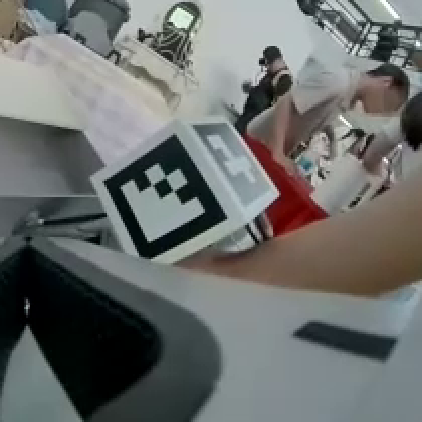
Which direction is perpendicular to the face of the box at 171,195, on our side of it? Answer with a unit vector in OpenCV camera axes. x=-0.15, y=0.05, z=-0.99
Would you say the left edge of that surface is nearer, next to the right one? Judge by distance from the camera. No
